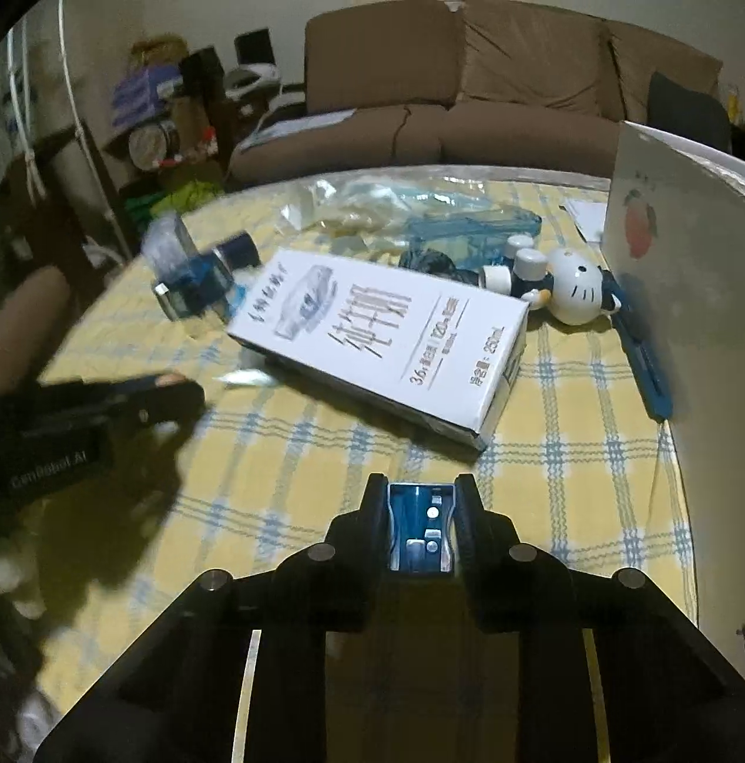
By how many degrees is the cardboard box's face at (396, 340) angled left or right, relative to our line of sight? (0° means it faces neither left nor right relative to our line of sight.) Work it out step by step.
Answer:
Normal (right, down, forward): x=-0.35, y=-0.34, z=-0.87
Result: left by 19°
